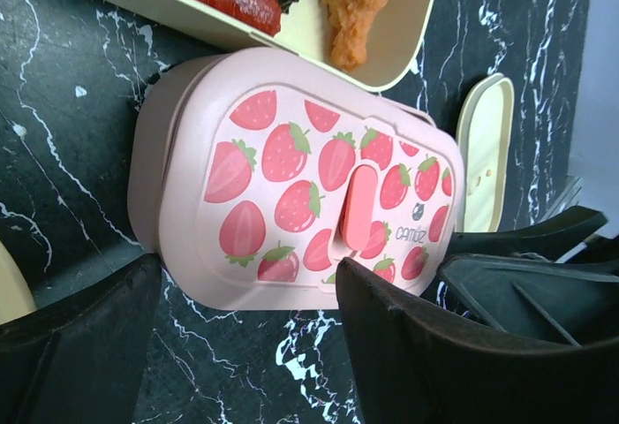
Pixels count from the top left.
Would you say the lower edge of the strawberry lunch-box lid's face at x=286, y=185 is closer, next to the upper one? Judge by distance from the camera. No.
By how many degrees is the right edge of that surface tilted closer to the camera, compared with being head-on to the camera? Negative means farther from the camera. -39
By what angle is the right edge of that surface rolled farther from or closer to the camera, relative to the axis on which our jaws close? Farther by 33°.
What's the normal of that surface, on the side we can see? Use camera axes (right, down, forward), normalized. x=0.66, y=0.23, z=-0.71
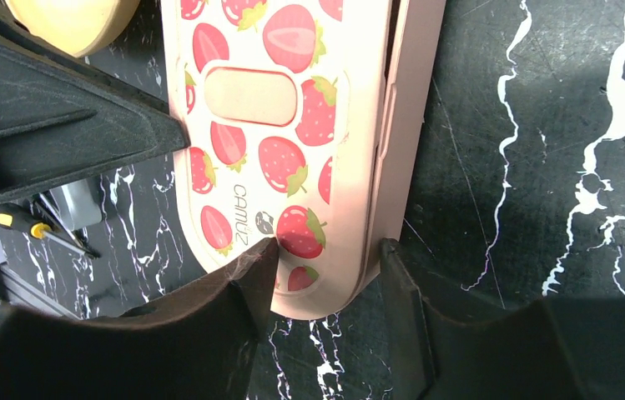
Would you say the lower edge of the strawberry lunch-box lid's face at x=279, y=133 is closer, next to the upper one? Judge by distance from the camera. No.
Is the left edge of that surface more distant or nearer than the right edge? More distant.
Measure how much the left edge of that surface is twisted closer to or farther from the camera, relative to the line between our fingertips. Farther by 29°.
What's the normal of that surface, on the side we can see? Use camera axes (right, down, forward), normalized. x=-0.54, y=0.27, z=-0.80
